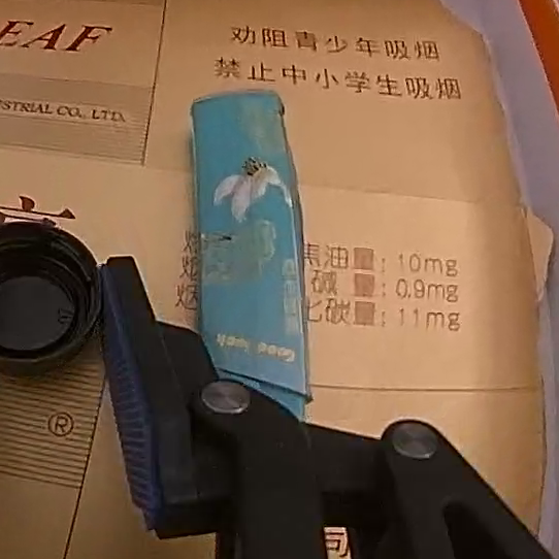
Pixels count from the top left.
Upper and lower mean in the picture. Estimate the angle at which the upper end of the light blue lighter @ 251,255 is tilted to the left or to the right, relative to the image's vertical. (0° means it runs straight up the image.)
left by 2°

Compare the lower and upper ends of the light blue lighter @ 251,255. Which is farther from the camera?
upper

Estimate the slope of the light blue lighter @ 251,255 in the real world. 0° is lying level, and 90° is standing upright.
4°

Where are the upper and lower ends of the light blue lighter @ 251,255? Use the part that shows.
239,90 and 253,420

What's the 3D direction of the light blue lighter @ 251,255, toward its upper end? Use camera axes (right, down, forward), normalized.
x=-0.07, y=-0.94, z=0.33

